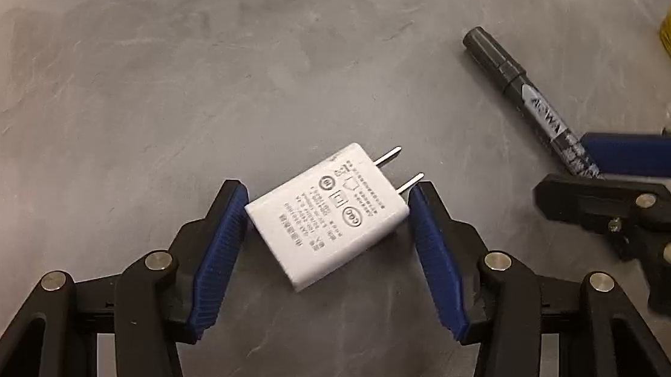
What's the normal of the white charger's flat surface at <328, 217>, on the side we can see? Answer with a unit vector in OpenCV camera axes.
x=0.08, y=-0.34, z=-0.94
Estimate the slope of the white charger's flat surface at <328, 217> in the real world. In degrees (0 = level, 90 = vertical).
2°.
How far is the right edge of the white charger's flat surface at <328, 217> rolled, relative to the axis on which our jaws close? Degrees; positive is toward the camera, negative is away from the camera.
-2
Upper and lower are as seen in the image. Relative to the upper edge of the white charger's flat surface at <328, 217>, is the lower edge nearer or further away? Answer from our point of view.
Nearer.
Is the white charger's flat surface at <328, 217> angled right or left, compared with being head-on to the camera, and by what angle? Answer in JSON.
{"direction": "right", "degrees": 4}
